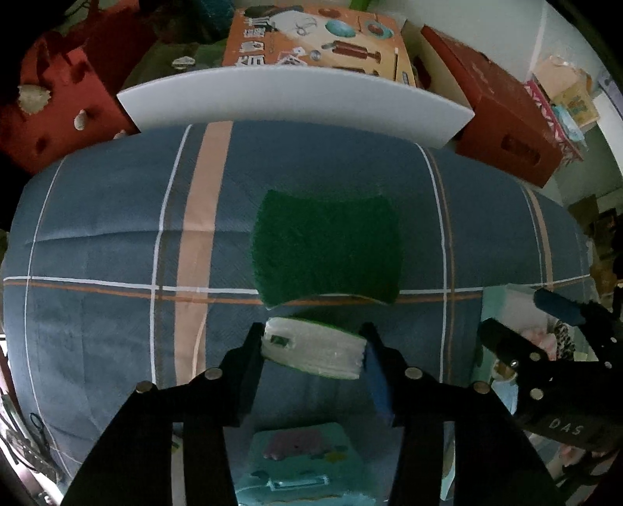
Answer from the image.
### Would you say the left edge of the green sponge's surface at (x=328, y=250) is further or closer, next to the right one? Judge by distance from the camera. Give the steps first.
Normal (right, down, forward): (0.12, -0.16, -0.98)
Result: closer

